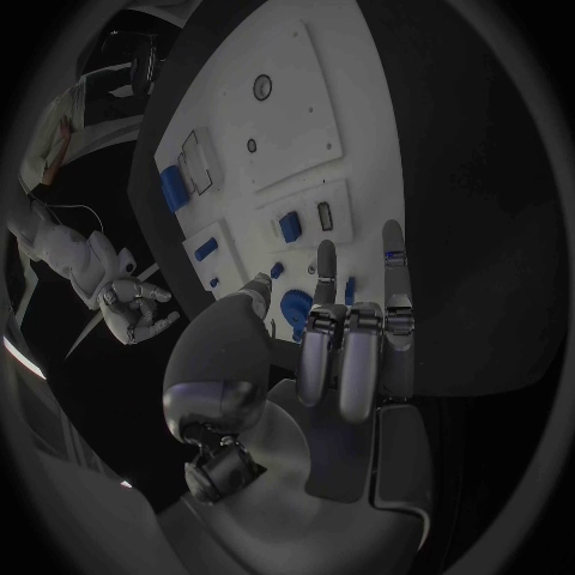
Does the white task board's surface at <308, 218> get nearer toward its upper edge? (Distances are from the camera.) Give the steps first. Normal (right, down, forward): [-0.45, 0.62, -0.64]
Result: Yes.
